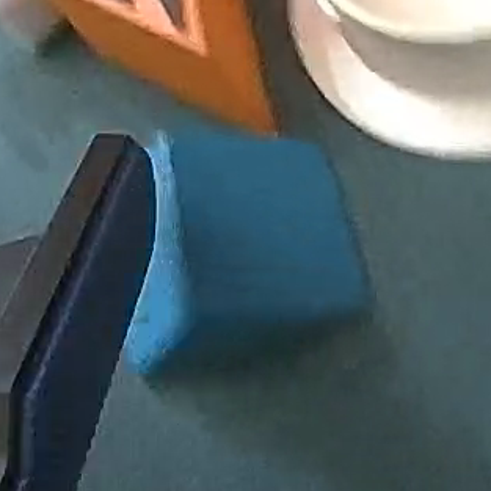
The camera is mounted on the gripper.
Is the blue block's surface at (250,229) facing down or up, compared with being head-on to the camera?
Up
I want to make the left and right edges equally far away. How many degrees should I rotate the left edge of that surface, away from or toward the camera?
Turn it away from the camera by 26°
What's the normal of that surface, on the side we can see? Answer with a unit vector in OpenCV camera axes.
[0.40, -0.40, -0.83]
